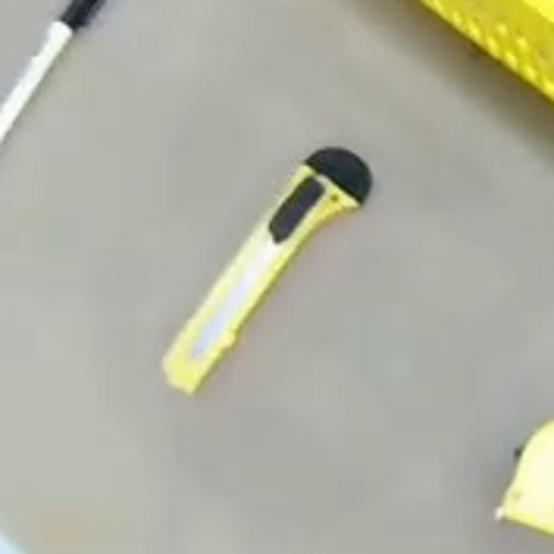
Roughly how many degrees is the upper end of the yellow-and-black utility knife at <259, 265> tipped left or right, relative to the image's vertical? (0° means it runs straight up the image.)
Right by 37 degrees.
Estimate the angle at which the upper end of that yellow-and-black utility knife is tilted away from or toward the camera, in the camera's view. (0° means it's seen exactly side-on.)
Toward the camera by 2 degrees.
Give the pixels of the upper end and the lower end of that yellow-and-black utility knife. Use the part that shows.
<350, 150> and <172, 383>
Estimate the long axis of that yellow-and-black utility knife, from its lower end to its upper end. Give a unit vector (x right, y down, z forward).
(0.62, -0.79, -0.03)
